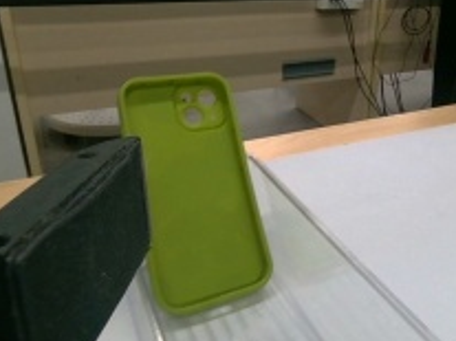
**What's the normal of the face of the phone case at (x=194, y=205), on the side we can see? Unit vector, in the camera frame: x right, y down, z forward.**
[0.20, -0.22, -0.95]

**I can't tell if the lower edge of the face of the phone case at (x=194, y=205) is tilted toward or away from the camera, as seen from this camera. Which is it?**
Toward

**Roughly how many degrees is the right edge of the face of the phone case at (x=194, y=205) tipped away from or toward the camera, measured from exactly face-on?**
Away by 8 deg

